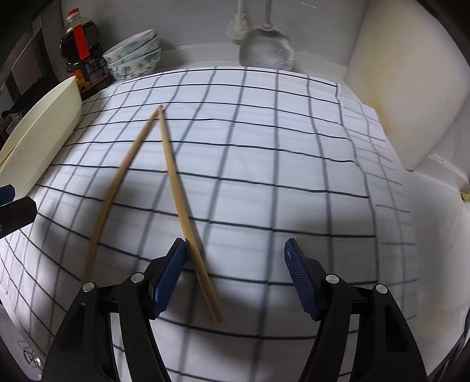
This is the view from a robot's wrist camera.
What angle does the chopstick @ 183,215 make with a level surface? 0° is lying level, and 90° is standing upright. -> 0 deg
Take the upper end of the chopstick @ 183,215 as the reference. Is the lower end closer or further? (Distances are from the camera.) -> closer
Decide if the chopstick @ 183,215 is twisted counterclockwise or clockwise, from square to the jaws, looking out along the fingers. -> counterclockwise
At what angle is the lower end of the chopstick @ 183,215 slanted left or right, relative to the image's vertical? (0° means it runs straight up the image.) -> 15 deg right
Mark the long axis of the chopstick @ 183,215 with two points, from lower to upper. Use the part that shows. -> 220,322 and 160,105
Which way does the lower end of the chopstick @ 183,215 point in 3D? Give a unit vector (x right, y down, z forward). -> [0.36, 0.80, -0.48]
